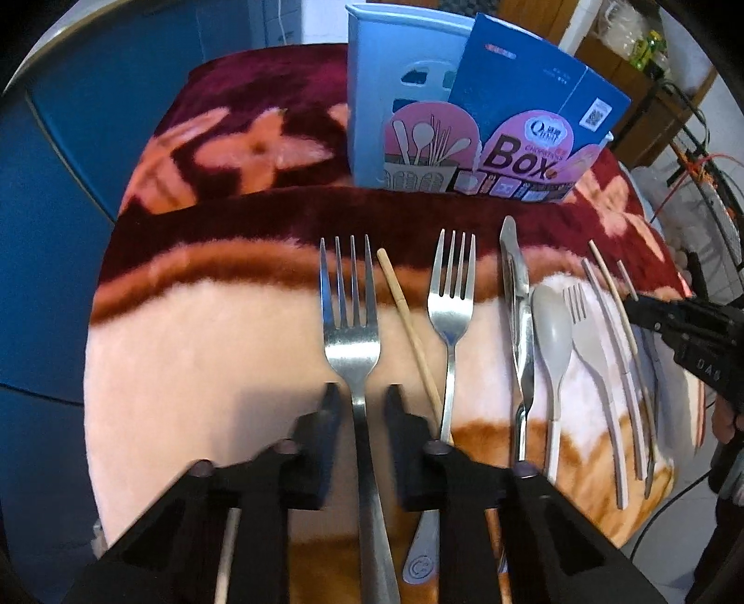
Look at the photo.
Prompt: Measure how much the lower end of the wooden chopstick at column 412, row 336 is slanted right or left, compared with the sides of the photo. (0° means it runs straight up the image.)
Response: Right by 20 deg.

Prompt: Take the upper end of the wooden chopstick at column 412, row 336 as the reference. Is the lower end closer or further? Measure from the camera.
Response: Closer.

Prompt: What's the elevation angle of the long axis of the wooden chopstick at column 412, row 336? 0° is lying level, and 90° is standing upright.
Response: 1 deg.

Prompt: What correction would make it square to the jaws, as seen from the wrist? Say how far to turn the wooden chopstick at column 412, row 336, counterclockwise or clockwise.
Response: Turn it clockwise by 21 deg.

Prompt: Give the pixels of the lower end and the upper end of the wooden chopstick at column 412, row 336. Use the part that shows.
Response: column 442, row 424 and column 379, row 248

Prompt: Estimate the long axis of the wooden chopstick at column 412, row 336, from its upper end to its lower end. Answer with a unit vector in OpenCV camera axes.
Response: x=0.31, y=0.90, z=-0.30

